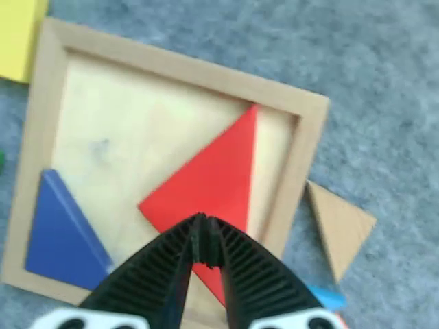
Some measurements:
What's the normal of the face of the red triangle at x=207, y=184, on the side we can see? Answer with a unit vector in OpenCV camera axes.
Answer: (-0.08, 0.14, -0.99)
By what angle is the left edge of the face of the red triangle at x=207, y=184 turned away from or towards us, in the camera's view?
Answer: away from us by 7°
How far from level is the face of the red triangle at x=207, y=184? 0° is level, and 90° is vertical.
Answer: 2°
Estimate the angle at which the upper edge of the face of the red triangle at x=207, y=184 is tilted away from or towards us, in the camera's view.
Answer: towards us by 12°
